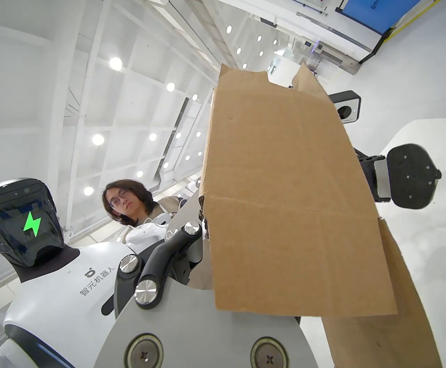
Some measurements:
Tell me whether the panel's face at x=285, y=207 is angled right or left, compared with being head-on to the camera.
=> Right.
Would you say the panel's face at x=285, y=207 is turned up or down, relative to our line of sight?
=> Up.
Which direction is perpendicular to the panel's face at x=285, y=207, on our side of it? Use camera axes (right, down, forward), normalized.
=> [0.15, -0.40, -0.90]
